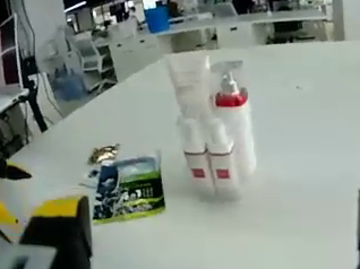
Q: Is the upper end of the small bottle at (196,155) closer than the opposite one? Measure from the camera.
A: yes
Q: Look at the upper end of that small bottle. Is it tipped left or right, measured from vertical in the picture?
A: left
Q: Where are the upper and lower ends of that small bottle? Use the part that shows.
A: (186,115) and (206,194)
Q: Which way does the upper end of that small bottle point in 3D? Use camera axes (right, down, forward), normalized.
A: x=-0.23, y=-0.89, z=-0.39
